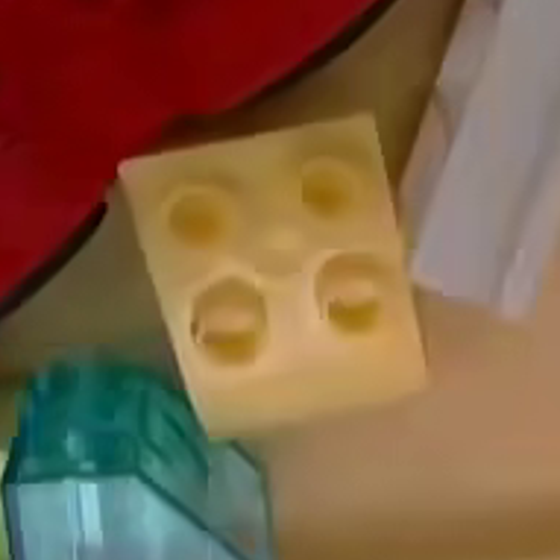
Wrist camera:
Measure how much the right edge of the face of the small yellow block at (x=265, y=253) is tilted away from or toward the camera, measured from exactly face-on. 2° away
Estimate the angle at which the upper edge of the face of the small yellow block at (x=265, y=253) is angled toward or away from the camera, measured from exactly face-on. 13° toward
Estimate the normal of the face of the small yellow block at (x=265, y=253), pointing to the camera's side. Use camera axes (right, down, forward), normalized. x=0.05, y=0.25, z=-0.97
